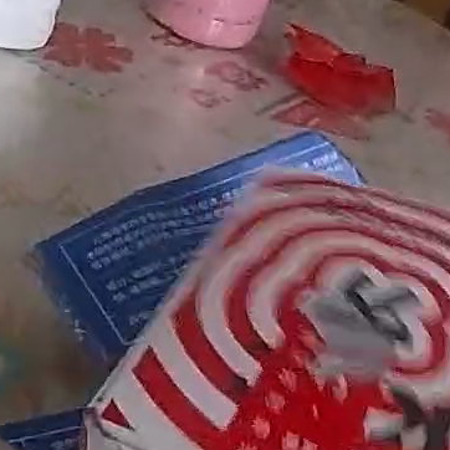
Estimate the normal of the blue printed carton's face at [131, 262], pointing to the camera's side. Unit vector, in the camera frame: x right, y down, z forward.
(0.11, -0.62, -0.78)
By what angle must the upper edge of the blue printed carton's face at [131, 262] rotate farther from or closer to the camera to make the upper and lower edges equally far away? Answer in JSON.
{"turn": "closer", "degrees": 35}
